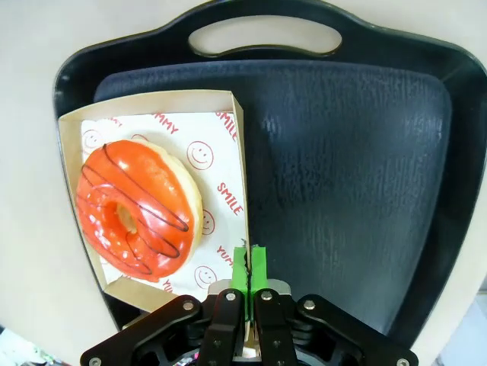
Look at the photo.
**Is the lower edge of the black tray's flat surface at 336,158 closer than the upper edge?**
no

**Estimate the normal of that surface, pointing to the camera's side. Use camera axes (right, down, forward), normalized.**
(-0.14, 0.35, -0.93)

